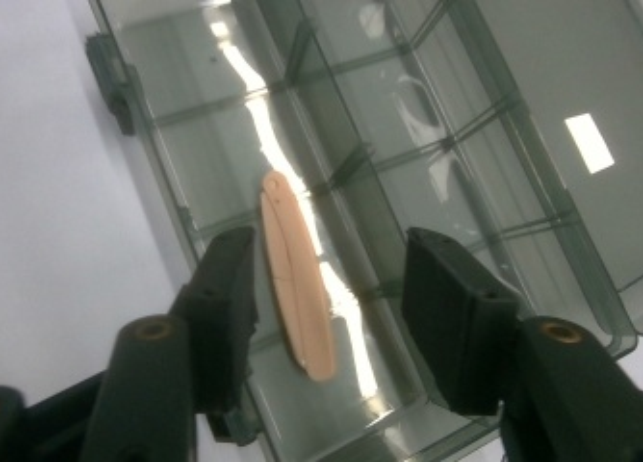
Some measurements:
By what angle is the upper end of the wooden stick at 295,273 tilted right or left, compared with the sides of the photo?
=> 14° left
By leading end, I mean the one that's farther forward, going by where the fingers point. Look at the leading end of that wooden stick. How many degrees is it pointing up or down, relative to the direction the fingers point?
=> 64° up
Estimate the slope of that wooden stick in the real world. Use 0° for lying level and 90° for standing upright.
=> 1°
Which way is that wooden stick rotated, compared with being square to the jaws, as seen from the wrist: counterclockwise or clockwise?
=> counterclockwise
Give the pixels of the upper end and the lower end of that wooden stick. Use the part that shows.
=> 270,170 and 321,381
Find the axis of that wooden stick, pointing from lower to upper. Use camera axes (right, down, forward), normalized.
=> (-0.24, -0.96, 0.12)
